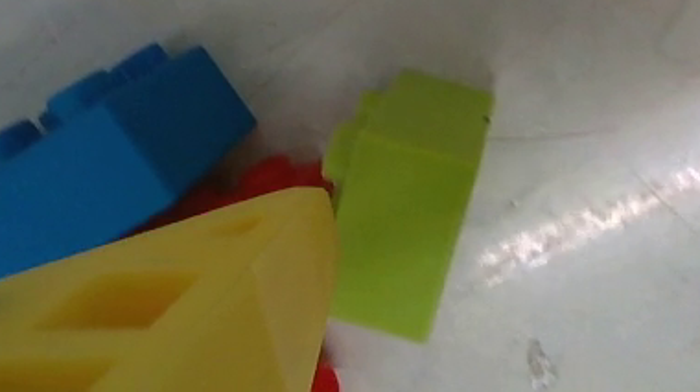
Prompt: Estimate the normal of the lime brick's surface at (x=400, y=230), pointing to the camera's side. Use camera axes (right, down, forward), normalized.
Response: [-0.26, 0.43, -0.86]

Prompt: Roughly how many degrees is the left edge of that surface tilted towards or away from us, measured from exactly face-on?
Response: Away by 13 degrees

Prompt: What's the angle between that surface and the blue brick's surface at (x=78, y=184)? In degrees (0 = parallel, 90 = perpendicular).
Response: 0 degrees

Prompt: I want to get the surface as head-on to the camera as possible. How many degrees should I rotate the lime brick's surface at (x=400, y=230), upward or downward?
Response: Turn it up by 29 degrees

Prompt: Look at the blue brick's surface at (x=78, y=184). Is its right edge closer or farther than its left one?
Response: Closer

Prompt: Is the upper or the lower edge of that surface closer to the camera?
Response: Upper

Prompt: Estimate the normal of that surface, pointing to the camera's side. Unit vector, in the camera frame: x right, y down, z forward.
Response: [-0.26, 0.43, -0.86]

